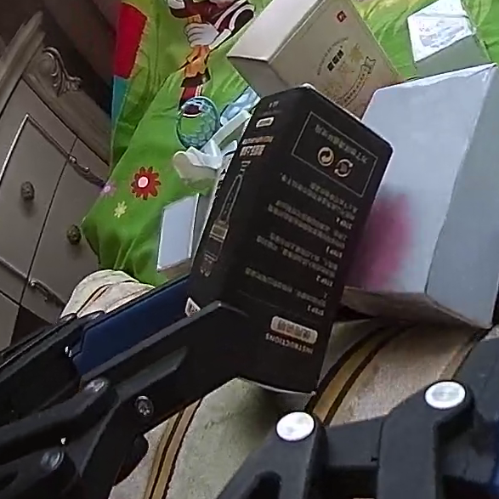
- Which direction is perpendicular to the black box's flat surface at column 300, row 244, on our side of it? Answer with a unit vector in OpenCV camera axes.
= x=0.34, y=0.14, z=-0.93
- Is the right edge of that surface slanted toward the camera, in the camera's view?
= Nope.
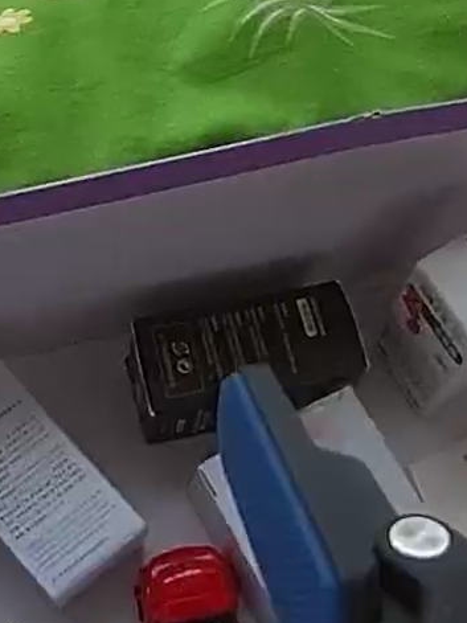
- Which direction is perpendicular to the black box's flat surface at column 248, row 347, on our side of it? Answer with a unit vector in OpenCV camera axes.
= x=0.14, y=-0.41, z=-0.90
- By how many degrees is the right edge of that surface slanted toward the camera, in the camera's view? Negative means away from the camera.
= -10
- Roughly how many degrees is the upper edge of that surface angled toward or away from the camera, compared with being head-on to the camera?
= Away by 22°.
